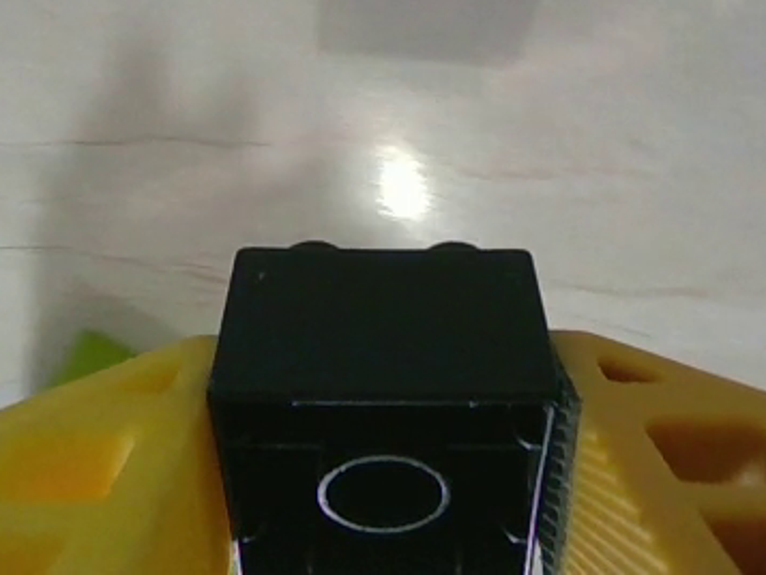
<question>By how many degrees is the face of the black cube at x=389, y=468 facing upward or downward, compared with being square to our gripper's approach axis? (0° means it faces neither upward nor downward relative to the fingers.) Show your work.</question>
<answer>Normal (right, down, forward): x=0.01, y=0.73, z=-0.69
Fingers: x=0.00, y=-0.66, z=0.75
Result: 5° downward</answer>
